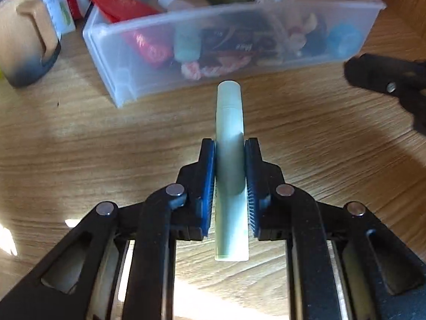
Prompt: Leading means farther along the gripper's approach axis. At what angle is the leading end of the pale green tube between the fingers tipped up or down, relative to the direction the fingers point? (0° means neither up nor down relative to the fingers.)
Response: 32° up

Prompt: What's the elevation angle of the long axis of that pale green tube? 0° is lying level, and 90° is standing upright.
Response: 1°

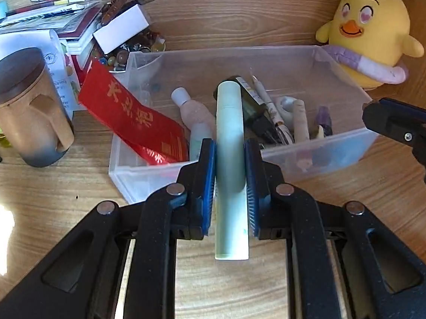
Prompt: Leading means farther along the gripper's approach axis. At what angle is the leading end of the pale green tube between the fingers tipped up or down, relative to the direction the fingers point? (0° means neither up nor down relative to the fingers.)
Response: 40° up

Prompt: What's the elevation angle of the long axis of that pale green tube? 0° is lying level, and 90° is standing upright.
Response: 17°

